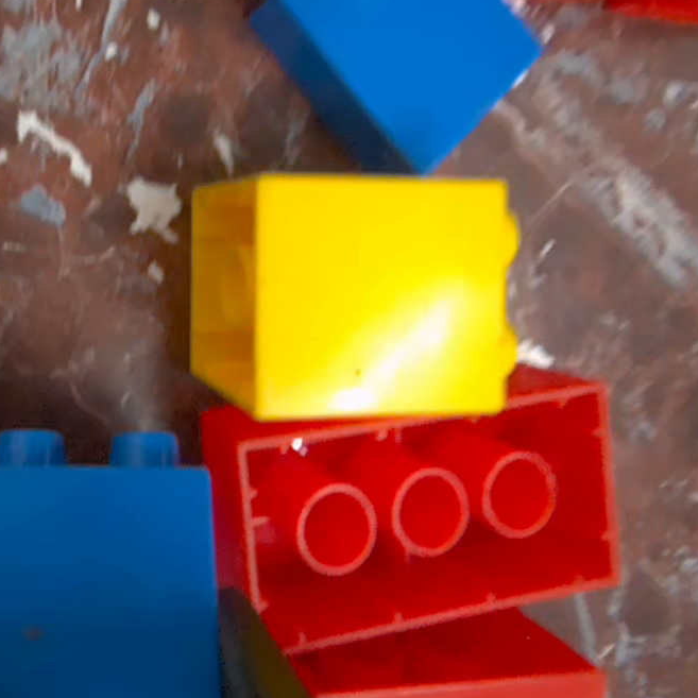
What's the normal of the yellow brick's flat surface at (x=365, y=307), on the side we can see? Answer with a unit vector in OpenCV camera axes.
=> (0.47, 0.15, -0.87)
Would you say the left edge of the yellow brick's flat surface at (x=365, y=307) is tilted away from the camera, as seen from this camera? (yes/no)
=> No.
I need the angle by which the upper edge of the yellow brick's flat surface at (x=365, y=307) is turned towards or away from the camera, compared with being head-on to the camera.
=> 7 degrees towards the camera.
